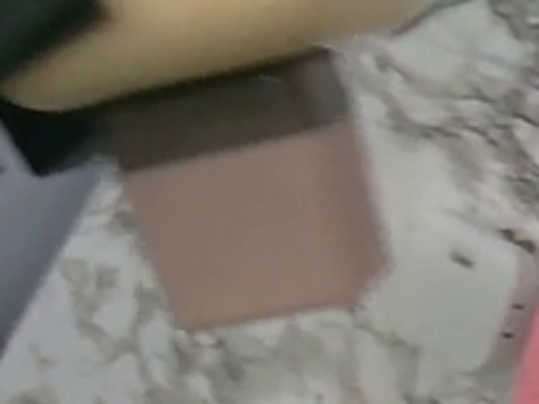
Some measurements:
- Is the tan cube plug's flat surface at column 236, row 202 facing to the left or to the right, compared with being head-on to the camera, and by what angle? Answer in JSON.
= {"direction": "left", "degrees": 25}
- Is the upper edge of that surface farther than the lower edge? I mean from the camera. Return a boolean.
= False
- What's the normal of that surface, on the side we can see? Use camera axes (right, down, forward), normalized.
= x=-0.38, y=0.30, z=-0.88
